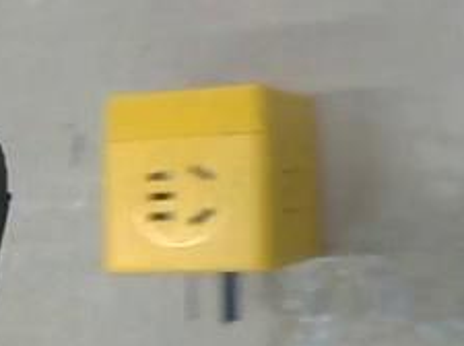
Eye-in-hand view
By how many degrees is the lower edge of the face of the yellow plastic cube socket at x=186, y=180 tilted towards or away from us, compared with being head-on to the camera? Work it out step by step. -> Normal (right, down, forward): x=-0.36, y=-0.04, z=-0.93
Result: 2° towards.
